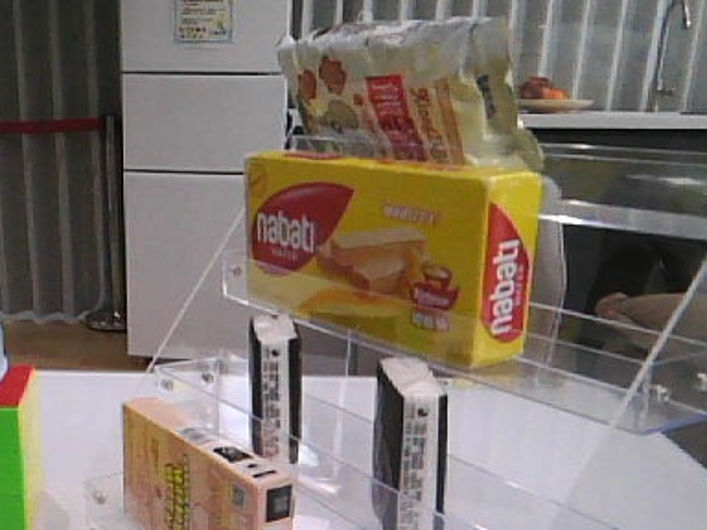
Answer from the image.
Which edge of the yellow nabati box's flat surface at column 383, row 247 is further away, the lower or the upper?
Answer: lower
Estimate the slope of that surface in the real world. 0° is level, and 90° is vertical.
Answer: 88 degrees
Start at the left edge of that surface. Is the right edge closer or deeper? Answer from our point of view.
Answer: closer
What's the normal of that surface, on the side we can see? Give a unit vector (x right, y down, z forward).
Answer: (-0.75, 0.12, -0.66)
